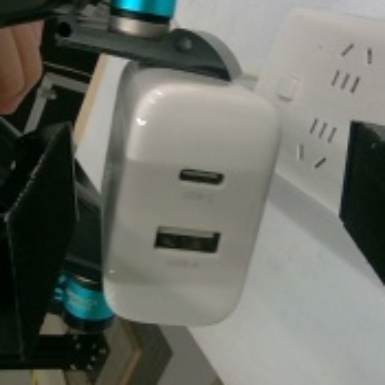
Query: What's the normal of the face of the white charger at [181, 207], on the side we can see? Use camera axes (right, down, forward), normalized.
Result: x=0.05, y=0.45, z=-0.89
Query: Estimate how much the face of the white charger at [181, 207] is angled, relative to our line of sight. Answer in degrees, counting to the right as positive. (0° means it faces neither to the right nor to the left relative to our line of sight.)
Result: 2
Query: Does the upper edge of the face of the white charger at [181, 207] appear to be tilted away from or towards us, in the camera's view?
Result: towards
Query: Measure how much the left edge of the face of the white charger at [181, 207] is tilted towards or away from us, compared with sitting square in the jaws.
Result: 1° away
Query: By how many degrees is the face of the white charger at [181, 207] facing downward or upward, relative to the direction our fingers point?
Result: 1° down
